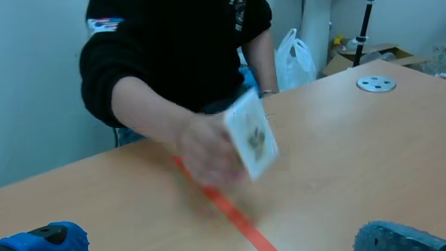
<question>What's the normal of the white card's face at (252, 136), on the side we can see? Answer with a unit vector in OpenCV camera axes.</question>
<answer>(0.74, -0.02, -0.67)</answer>
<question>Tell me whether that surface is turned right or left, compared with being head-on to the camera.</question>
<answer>right</answer>
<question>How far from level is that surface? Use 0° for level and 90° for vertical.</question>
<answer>73°</answer>
